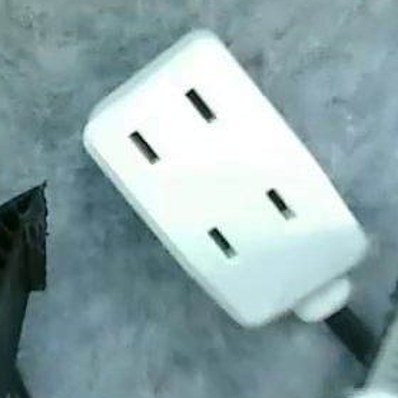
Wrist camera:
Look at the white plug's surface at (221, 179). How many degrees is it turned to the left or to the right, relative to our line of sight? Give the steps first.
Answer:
Normal (right, down, forward): [0.06, 0.31, -0.95]
Result: 5 deg right
